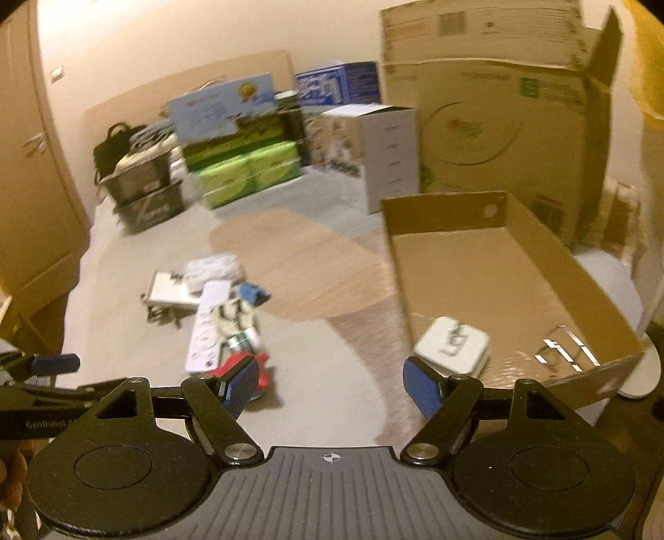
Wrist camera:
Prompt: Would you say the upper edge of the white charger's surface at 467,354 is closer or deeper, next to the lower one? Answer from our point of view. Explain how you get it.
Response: Normal (right, down, forward): x=-0.16, y=-0.80, z=-0.58
Result: deeper

